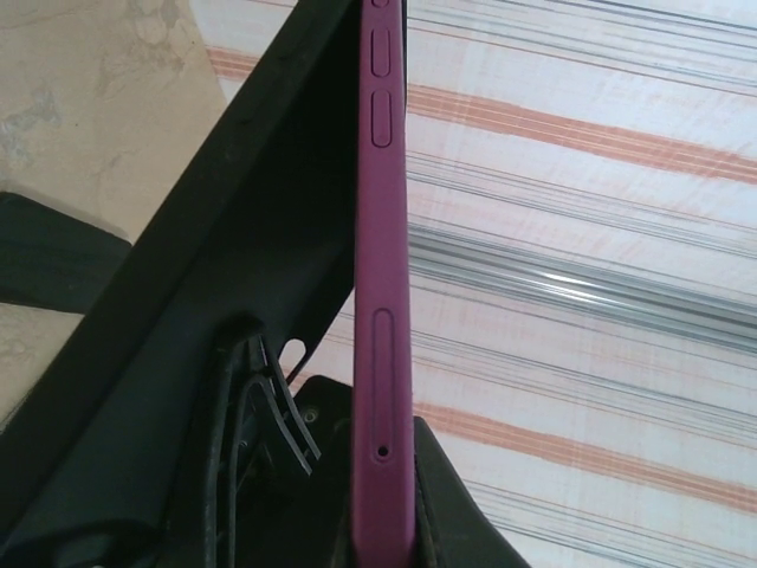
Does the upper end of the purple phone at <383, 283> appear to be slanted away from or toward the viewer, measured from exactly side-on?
away from the viewer
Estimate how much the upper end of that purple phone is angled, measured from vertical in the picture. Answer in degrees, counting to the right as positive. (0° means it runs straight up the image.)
0
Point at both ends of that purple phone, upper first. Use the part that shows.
<385, 0> and <381, 567>
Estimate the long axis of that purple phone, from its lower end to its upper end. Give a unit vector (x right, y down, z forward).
x=0.01, y=-0.94, z=0.35
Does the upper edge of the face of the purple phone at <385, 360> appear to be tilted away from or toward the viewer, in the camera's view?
away from the viewer
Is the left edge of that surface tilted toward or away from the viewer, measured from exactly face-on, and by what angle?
3° toward the viewer
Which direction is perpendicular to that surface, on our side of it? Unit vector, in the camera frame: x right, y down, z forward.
x=0.04, y=-0.35, z=-0.94
